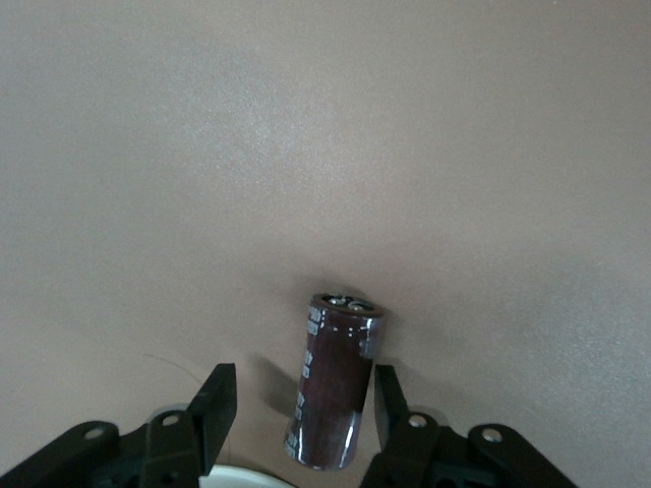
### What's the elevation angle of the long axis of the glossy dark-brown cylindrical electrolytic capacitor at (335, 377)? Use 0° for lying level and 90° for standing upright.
2 degrees

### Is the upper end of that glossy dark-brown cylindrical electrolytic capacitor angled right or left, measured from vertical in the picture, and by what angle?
10 degrees right

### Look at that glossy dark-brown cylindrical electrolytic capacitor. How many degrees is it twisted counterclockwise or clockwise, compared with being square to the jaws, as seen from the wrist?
11 degrees clockwise

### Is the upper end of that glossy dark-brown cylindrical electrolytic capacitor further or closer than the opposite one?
closer

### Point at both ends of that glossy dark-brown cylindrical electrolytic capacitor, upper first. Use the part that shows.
(349, 296) and (318, 469)

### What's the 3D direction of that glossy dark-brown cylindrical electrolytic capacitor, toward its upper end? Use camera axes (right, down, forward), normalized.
[0.17, -0.98, -0.12]

